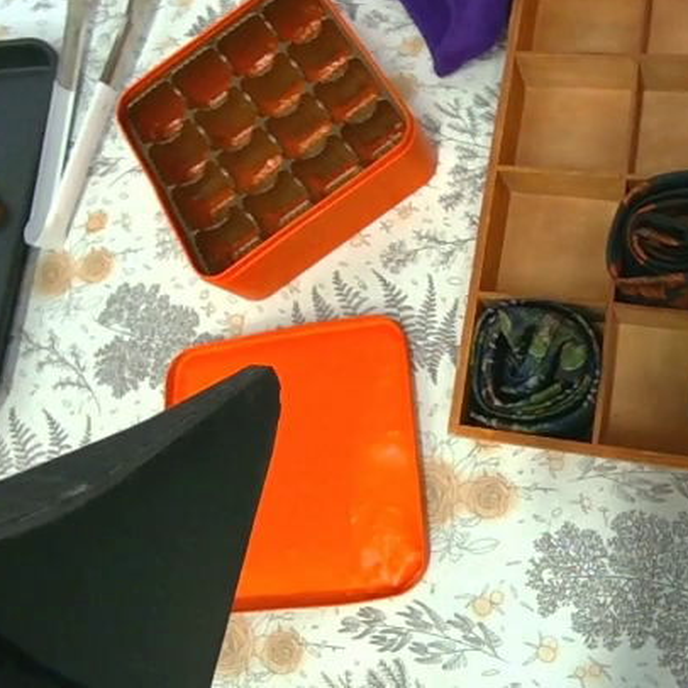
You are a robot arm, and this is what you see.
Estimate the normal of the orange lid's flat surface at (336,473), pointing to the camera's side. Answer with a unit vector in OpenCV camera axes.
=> [-0.40, -0.18, -0.90]
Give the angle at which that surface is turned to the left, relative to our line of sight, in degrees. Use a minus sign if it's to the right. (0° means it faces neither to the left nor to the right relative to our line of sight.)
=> 24
